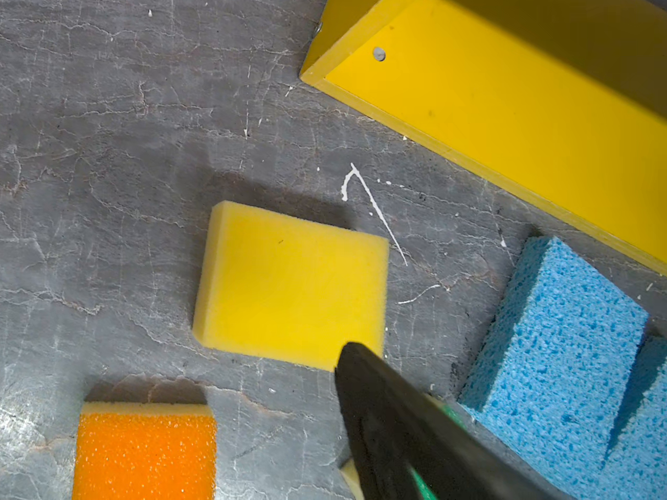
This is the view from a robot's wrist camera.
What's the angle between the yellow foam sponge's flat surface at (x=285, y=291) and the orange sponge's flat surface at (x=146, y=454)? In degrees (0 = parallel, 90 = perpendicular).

1°

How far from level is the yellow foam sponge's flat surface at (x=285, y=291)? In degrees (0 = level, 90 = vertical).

1°

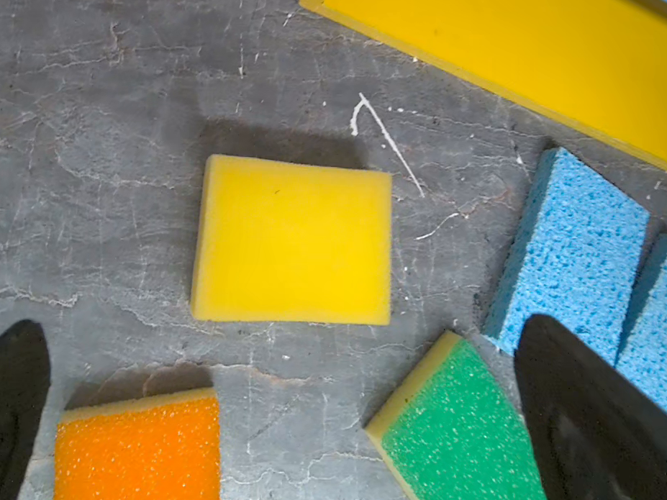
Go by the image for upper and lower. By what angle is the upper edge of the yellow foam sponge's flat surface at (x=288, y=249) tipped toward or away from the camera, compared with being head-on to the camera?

4° toward

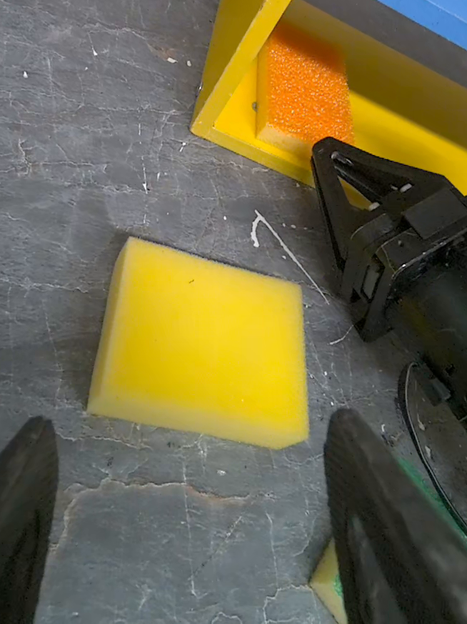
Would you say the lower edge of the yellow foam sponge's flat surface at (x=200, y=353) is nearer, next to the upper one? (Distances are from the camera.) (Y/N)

Y

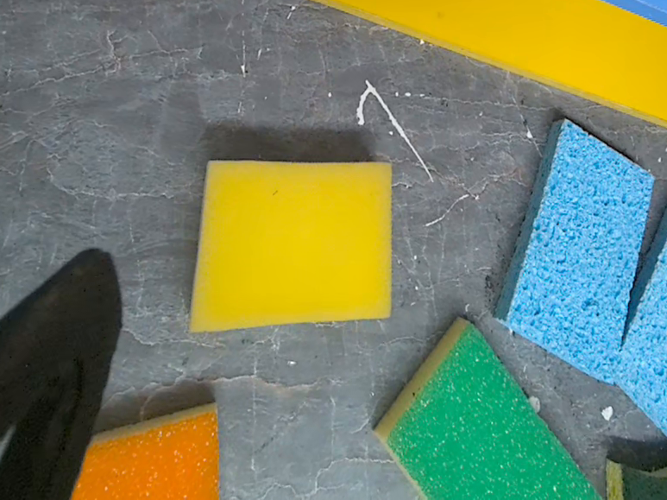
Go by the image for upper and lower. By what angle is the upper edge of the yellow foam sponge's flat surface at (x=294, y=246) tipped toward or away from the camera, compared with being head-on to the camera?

4° toward

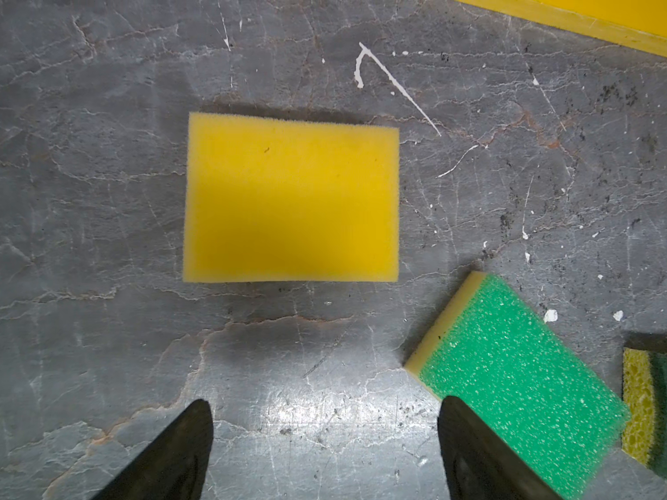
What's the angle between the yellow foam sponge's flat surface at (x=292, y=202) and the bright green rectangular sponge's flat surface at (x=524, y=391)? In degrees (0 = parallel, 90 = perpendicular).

1°

